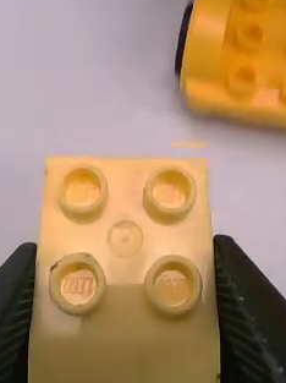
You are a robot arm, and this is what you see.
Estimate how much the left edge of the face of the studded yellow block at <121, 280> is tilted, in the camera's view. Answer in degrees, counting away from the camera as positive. 0
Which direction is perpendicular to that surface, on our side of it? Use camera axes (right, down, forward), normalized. [0.05, -0.26, -0.96]
